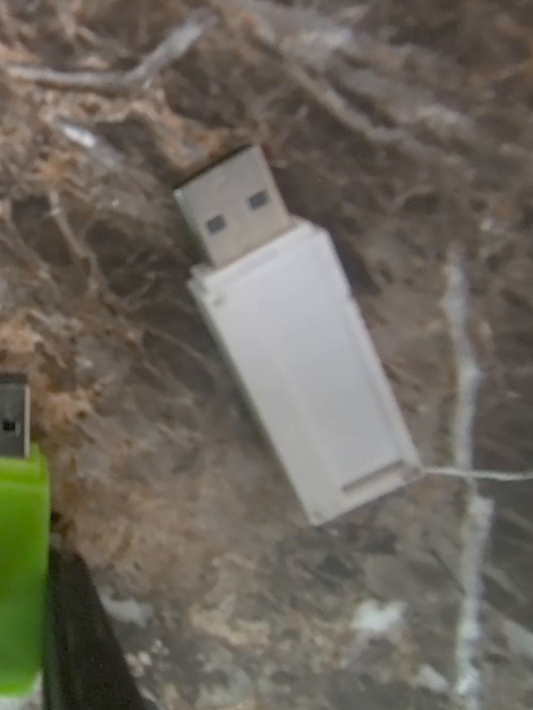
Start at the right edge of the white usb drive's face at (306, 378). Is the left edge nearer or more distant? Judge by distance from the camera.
Nearer.

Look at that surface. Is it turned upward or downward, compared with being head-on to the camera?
Downward.

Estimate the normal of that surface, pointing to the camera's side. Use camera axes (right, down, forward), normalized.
(0.38, 0.38, -0.84)

